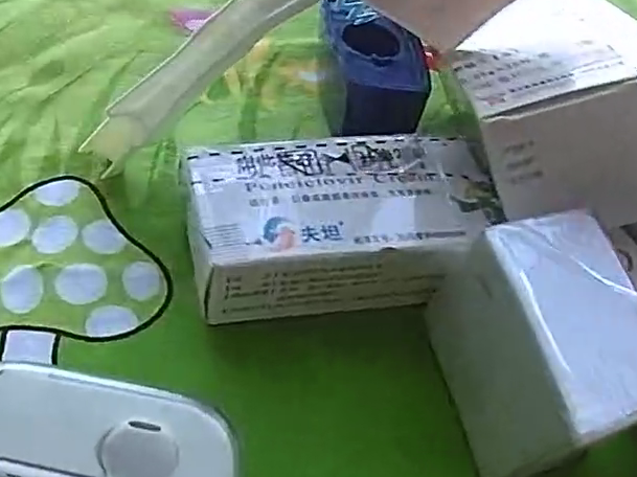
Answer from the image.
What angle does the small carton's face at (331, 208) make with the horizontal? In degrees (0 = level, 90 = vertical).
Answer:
1°
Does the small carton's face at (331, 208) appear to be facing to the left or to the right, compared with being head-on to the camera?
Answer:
right
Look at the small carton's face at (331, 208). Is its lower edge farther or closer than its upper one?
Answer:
closer
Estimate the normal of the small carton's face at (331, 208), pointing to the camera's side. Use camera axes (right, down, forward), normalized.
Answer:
(0.19, -0.57, -0.80)
